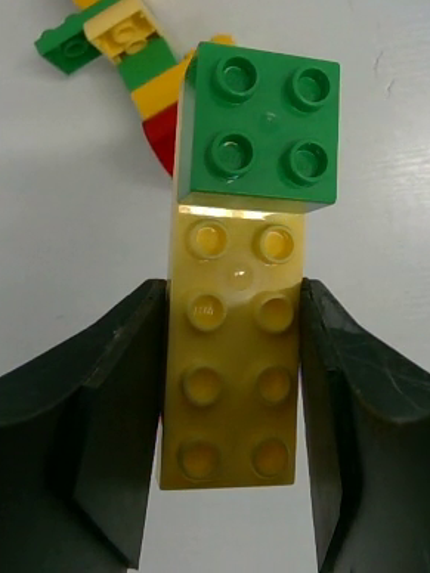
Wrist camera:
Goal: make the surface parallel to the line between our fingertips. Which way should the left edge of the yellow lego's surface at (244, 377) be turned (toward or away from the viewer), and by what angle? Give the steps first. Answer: Normal (right, down, forward): [0.09, 0.02, -1.00]
Line between the fingertips: [1.00, 0.00, -0.07]
Result: Turn it 10 degrees away from the viewer
